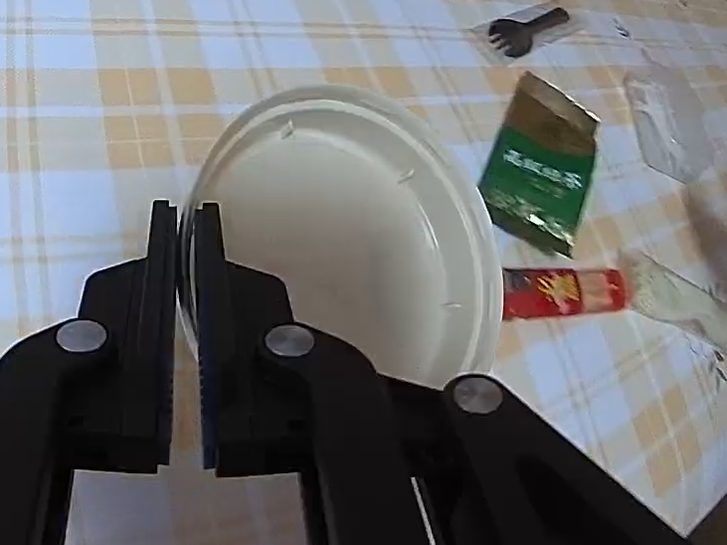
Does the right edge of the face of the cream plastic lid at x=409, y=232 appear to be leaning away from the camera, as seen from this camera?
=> yep
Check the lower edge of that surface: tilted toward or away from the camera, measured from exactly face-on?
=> toward
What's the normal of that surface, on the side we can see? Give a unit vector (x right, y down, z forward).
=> (0.48, -0.19, -0.86)
